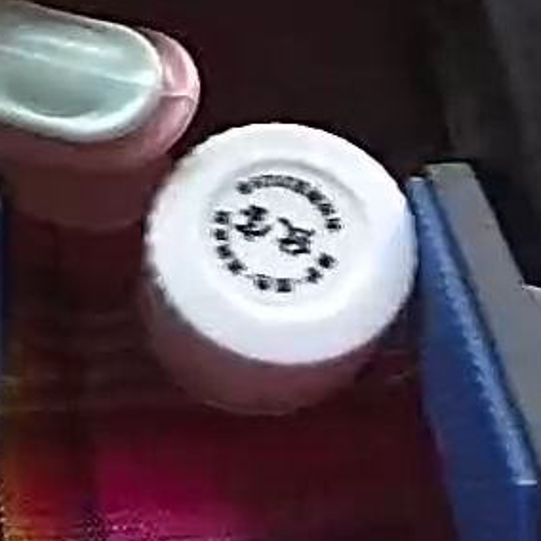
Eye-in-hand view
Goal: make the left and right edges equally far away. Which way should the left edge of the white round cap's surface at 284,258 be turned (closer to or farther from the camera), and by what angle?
Turn it farther from the camera by 6 degrees.
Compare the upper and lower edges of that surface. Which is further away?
The upper edge.
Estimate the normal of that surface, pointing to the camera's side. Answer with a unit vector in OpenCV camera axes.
x=0.09, y=-0.34, z=-0.94
